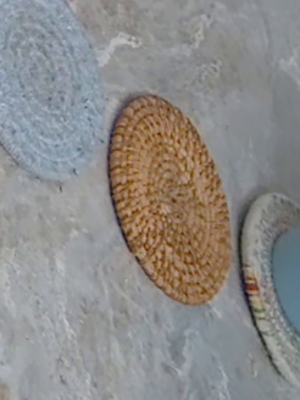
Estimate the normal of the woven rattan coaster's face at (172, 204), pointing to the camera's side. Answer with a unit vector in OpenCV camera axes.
[0.87, -0.12, -0.48]
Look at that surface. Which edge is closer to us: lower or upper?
The lower edge
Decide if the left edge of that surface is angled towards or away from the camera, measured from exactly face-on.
Towards the camera
